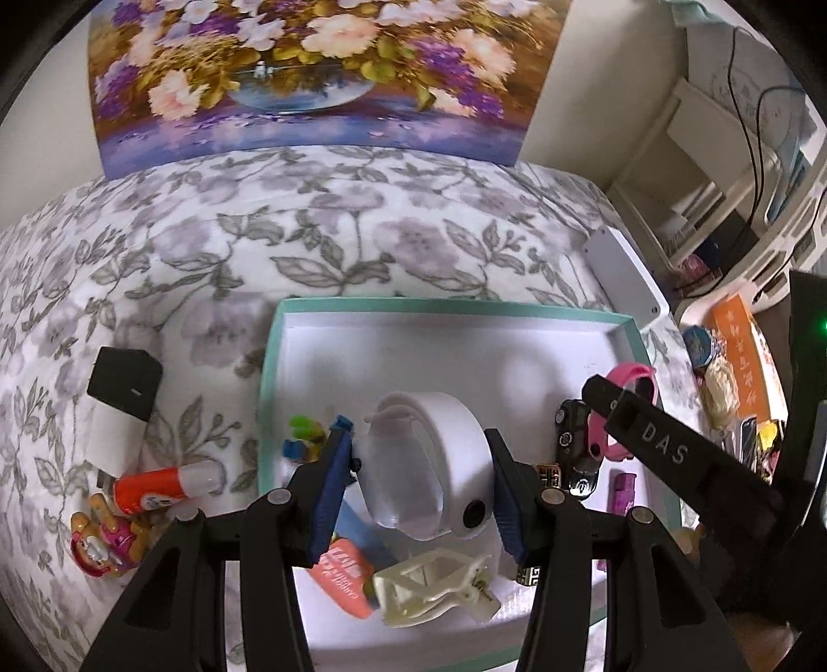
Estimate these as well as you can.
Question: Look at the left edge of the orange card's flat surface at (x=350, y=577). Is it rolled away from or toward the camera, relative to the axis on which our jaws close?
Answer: Toward.

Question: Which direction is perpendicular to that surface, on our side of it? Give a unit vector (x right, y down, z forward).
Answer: [0.23, -0.47, -0.85]

